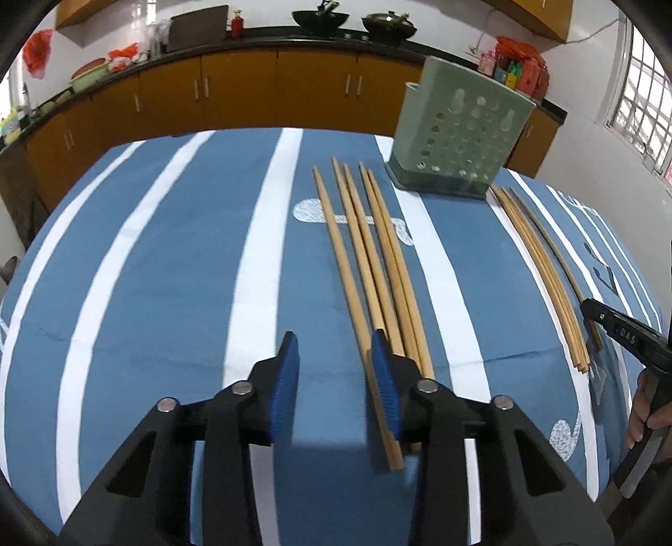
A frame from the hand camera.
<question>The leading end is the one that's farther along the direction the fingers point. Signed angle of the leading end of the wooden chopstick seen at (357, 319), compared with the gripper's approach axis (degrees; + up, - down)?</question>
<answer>38</answer>
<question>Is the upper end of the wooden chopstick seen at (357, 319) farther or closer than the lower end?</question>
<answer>Farther.</answer>
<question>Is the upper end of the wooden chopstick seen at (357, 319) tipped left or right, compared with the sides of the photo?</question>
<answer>Left.</answer>
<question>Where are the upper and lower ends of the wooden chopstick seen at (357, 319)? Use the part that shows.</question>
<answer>(316, 166) and (394, 470)</answer>
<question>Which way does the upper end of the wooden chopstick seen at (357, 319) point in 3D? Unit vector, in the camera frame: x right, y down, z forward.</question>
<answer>[-0.19, -0.79, 0.58]</answer>
